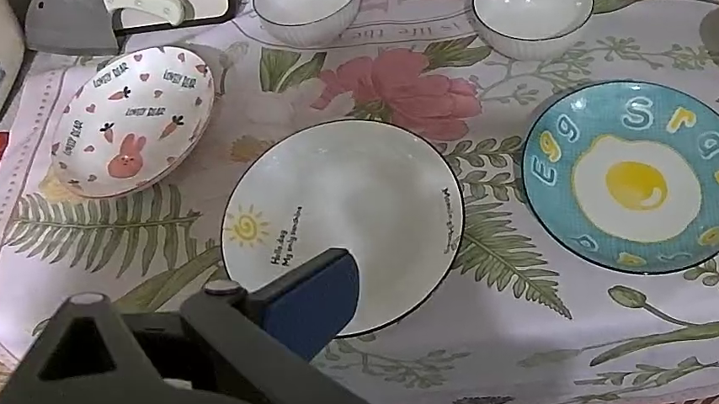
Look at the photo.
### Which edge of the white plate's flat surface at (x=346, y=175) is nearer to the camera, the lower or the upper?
The lower edge.

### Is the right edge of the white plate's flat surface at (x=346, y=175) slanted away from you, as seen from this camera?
No.

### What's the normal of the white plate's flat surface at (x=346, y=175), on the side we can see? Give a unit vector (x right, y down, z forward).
(-0.27, -0.44, -0.85)

